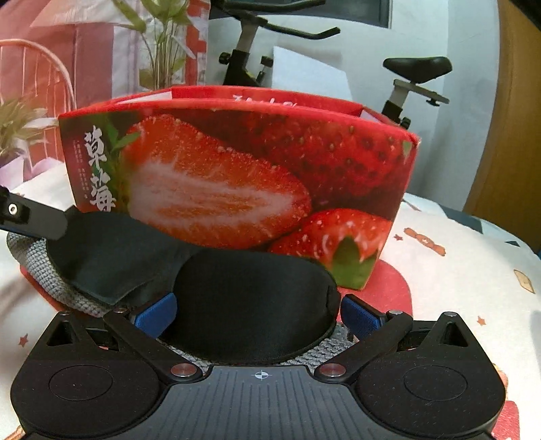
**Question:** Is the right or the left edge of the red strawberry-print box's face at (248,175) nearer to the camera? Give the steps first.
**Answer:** Normal (right, down, forward): (-0.21, 0.50, -0.84)
Result: Right

